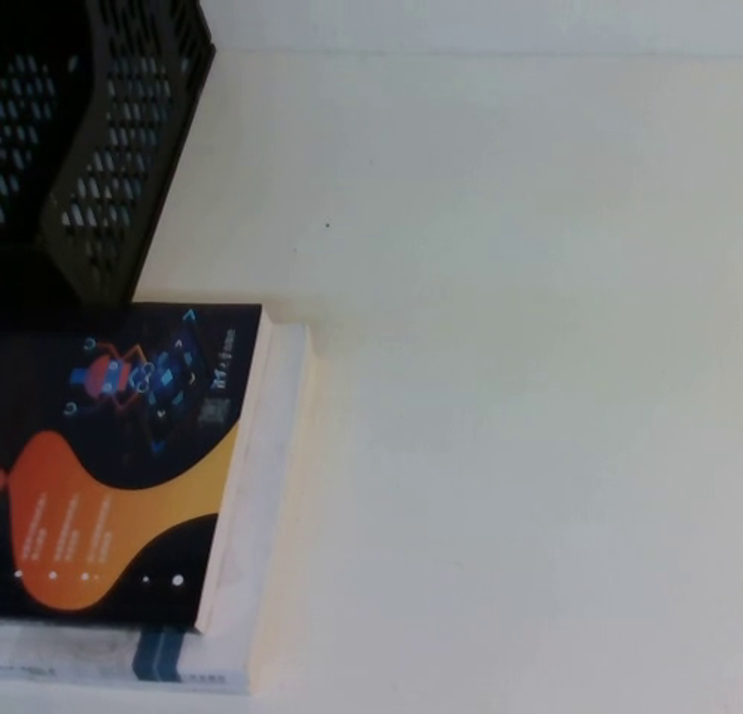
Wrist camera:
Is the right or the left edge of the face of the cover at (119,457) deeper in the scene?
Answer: Left.
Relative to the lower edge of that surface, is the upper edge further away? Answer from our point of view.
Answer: Yes.
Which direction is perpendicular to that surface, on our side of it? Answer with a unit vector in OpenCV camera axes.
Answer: x=-0.11, y=-0.51, z=-0.85
